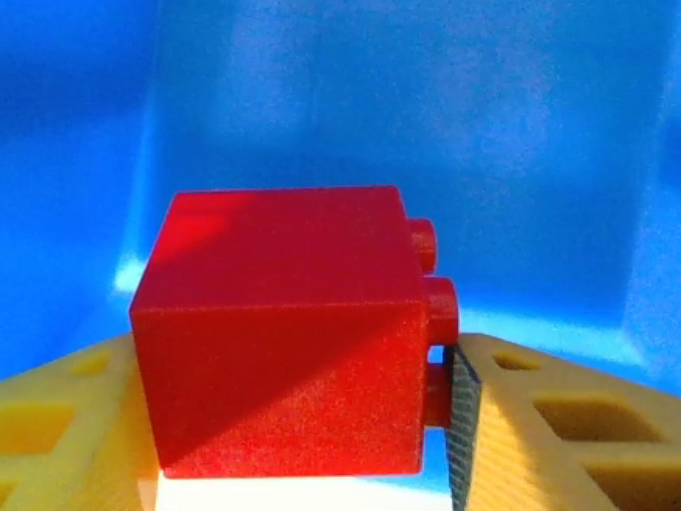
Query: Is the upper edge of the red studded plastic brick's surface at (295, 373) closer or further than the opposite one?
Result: Closer.
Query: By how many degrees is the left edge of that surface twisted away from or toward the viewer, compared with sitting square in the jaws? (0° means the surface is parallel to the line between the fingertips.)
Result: 2° toward.
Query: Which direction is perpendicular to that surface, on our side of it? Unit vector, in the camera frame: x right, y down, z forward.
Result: x=0.09, y=0.53, z=-0.84
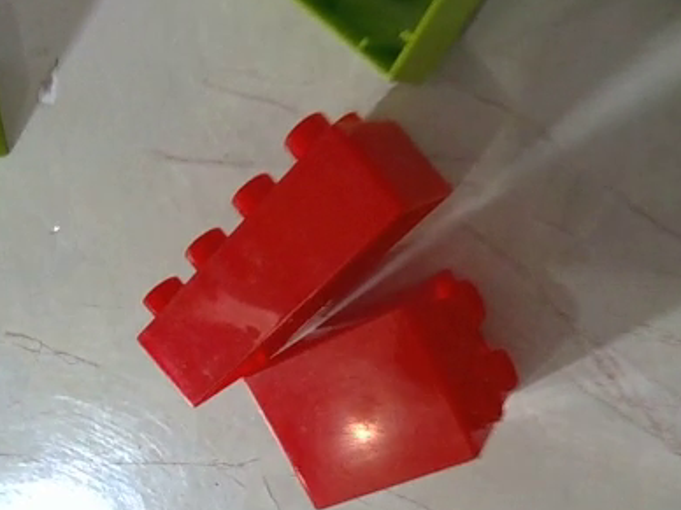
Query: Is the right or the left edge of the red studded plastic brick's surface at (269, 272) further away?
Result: Left.
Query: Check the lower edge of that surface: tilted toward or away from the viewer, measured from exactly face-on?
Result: Away.
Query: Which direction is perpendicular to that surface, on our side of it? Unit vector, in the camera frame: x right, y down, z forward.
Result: x=-0.40, y=0.19, z=-0.90
